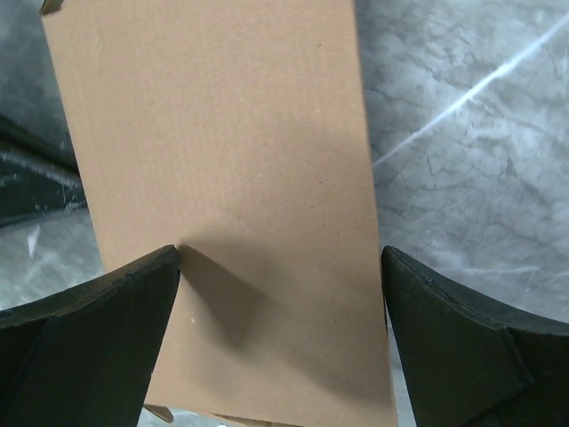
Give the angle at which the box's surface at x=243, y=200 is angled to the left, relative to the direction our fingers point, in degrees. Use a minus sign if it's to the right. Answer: 20
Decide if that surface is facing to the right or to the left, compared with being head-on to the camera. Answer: To the left.
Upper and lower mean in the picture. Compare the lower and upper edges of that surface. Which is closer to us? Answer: The upper edge.
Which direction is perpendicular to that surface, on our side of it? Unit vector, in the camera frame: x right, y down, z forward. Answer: [-0.31, 0.22, -0.92]
